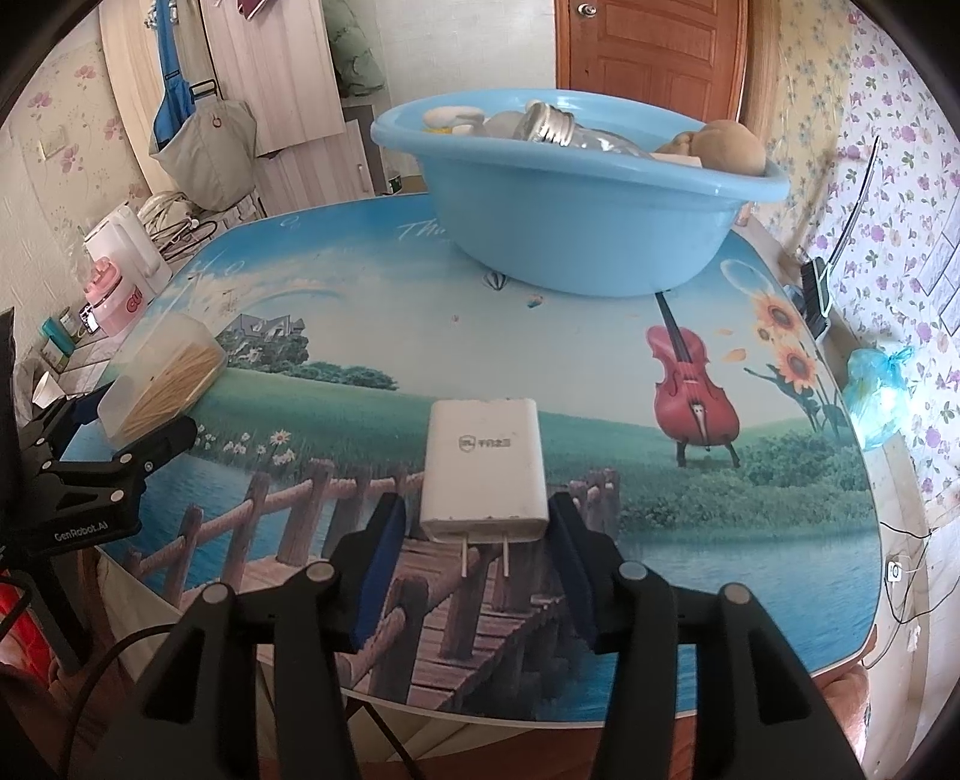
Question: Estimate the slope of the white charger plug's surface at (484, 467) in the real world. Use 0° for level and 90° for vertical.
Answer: 2 degrees

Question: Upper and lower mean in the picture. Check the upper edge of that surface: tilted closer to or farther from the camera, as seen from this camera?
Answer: farther from the camera

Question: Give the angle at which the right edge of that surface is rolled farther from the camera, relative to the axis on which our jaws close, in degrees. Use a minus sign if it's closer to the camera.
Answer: -2

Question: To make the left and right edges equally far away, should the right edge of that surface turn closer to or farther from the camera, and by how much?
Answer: turn it farther from the camera by 1 degree

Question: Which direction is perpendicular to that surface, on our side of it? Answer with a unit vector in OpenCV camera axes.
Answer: [-0.02, -0.62, -0.78]

